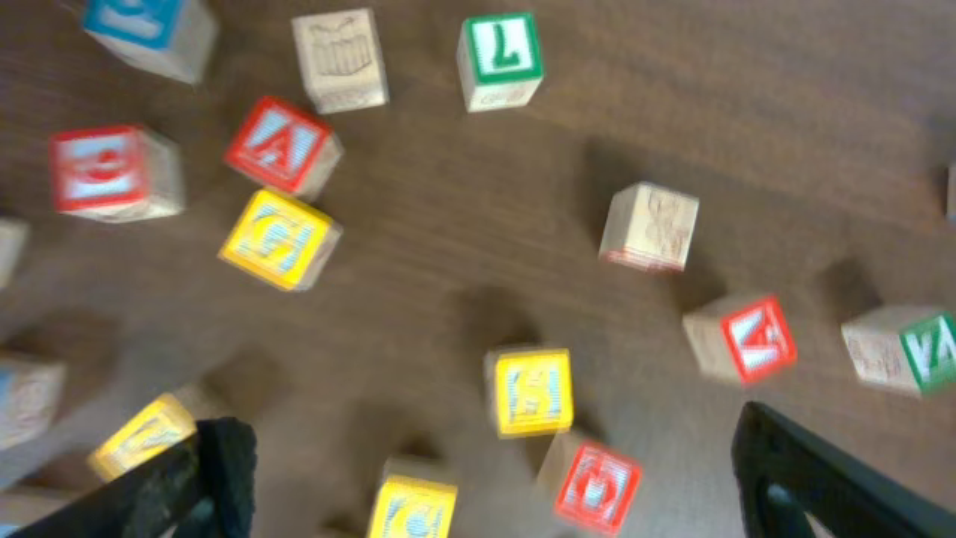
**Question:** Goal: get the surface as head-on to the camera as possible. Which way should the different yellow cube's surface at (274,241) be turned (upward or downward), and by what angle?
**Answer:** Turn it 4° down.

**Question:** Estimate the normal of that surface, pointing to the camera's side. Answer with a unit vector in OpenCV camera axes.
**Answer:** x=0.08, y=-0.01, z=-1.00

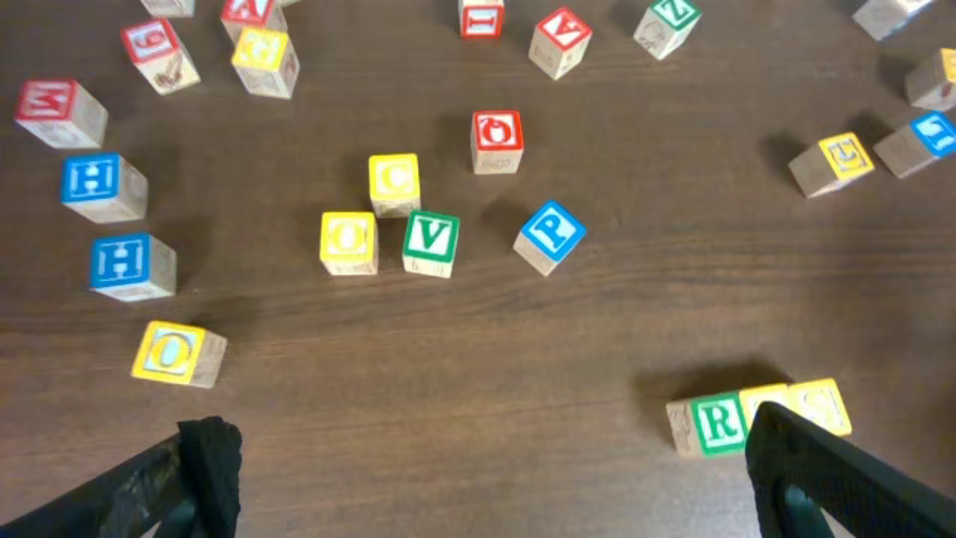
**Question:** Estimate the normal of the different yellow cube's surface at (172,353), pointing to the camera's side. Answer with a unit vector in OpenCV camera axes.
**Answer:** x=0.08, y=-0.32, z=-0.94

